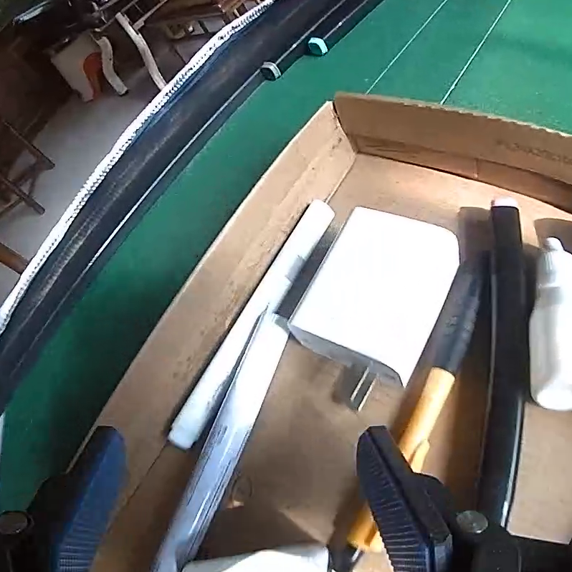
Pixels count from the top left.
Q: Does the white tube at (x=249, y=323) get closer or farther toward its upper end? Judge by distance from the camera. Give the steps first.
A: Ends: upper (x=324, y=202); lower (x=173, y=444)
Axis, lower to upper (right, down, forward): x=0.51, y=-0.83, z=0.24
Result: farther
